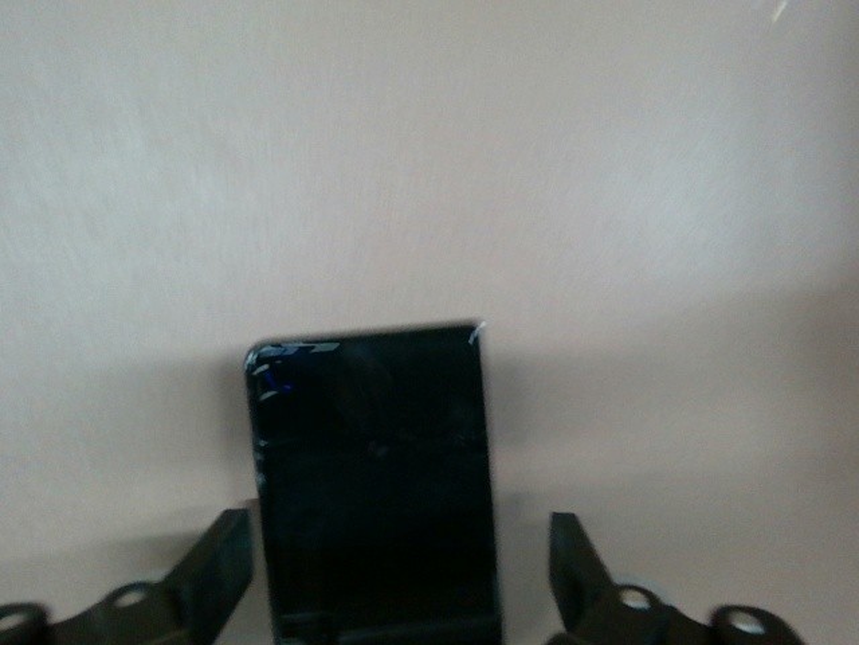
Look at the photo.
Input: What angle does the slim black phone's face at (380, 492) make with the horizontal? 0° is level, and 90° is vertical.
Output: 5 degrees
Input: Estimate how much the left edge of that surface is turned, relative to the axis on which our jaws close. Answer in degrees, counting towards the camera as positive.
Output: 10
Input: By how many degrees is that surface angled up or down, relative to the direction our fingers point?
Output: 4 degrees up
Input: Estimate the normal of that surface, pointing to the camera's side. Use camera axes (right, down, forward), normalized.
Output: (0.16, 0.00, -0.99)
